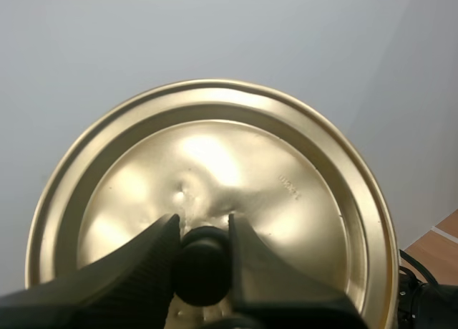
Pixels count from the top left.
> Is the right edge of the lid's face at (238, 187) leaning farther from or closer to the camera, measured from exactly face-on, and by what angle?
Closer by 1°
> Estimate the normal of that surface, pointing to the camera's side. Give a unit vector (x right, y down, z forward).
x=-0.06, y=-0.14, z=-0.99
